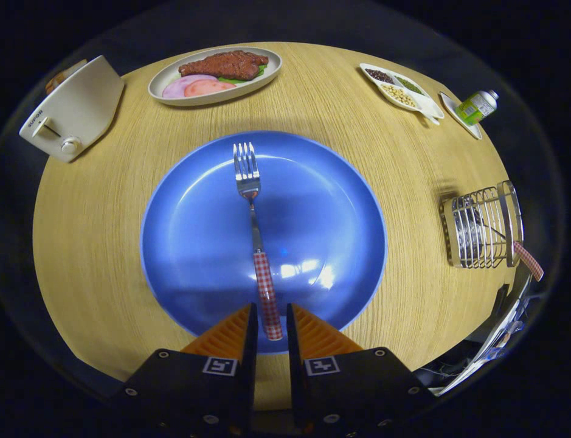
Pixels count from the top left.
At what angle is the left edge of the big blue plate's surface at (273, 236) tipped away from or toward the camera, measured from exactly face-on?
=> Toward by 2°
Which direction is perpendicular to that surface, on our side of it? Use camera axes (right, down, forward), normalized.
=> (0.09, -0.15, -0.98)
